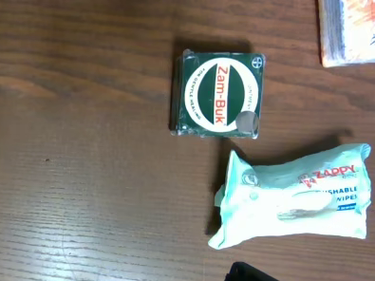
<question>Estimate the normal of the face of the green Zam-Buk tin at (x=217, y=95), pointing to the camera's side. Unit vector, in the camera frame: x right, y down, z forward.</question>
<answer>(0.28, -0.01, -0.96)</answer>
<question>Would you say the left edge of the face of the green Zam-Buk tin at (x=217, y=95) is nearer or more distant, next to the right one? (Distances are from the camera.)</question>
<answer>Nearer</answer>
